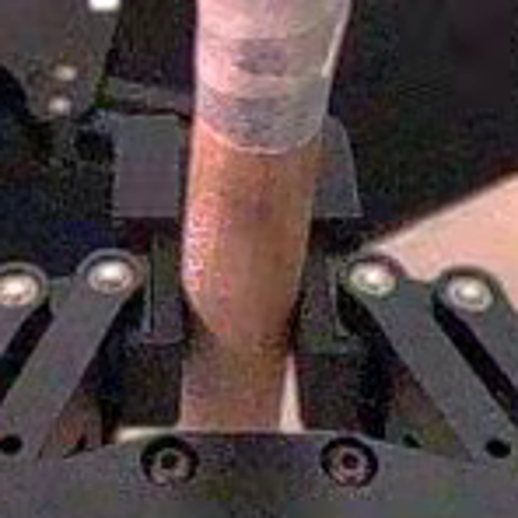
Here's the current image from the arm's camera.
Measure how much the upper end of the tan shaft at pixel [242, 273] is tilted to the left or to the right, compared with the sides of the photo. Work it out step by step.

Ends: upper [252, 124]; lower [232, 432]
Result: 4 degrees to the right

